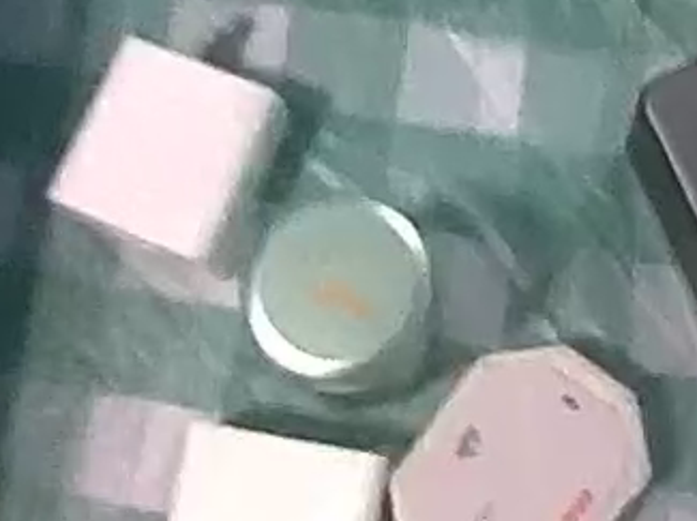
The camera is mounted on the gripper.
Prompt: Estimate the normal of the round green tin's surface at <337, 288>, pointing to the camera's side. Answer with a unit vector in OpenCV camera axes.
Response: (-0.12, -0.24, -0.96)

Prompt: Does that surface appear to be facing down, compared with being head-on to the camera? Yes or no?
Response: no

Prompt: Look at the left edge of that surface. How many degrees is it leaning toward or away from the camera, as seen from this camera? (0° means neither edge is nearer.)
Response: away from the camera by 8°

